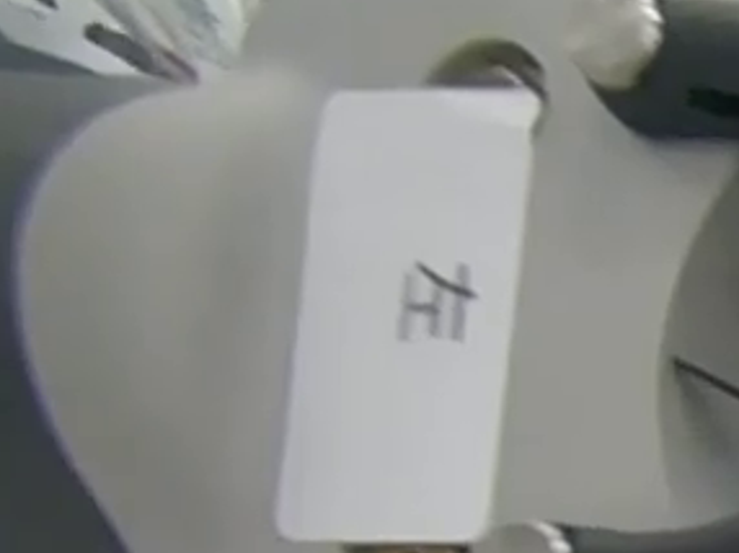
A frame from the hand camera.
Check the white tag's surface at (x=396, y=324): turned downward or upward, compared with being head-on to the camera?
Upward.
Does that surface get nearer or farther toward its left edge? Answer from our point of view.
Farther.
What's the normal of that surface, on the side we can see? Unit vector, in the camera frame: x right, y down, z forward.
x=-0.73, y=-0.40, z=-0.56
